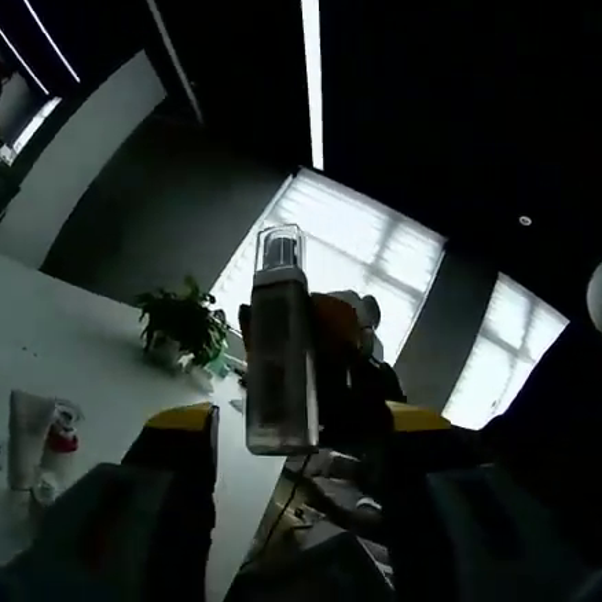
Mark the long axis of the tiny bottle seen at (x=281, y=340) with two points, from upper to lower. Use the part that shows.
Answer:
(x=283, y=225) and (x=280, y=454)
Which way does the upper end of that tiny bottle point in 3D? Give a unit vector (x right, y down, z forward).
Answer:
(-0.02, -0.89, 0.46)
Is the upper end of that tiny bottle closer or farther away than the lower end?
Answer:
Farther away.
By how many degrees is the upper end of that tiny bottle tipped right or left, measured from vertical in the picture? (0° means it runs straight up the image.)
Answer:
Right by 1 degree.
